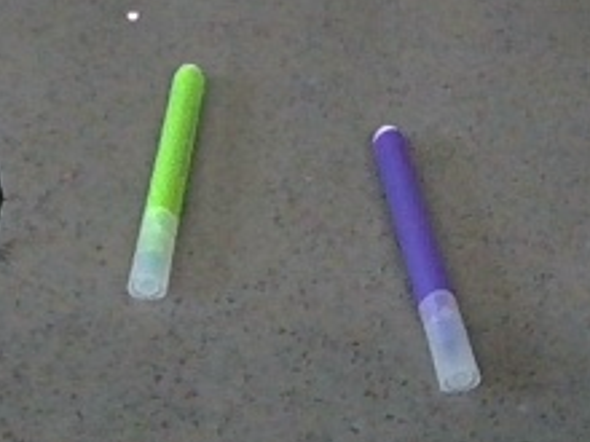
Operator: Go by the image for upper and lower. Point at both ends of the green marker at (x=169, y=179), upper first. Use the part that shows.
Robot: (x=192, y=65) and (x=144, y=299)
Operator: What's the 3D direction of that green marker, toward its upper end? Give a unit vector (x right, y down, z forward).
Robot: [0.06, -0.76, 0.64]
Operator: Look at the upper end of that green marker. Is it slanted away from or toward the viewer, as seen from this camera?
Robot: Away from the viewer
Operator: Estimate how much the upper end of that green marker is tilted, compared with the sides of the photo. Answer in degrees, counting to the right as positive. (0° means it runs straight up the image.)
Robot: 12
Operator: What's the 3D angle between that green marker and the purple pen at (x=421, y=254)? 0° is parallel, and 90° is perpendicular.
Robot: 12 deg
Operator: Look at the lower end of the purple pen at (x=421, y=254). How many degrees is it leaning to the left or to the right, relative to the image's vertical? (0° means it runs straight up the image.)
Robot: To the right by 17 deg
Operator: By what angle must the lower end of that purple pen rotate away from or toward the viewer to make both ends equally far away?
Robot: Turn it away from the viewer by 39 deg
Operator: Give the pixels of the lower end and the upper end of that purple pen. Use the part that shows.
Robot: (x=462, y=391) and (x=383, y=126)
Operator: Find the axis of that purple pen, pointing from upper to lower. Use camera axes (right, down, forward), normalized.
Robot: [0.14, 0.73, -0.67]
